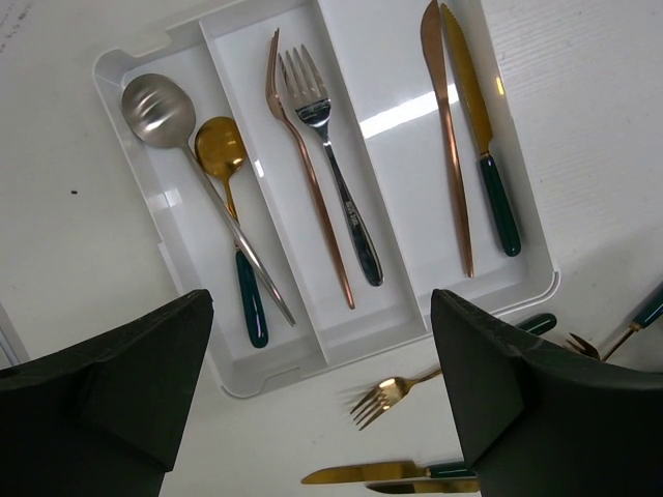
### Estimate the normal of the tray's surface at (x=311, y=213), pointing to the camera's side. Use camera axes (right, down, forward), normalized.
[0.02, 0.15, -0.99]

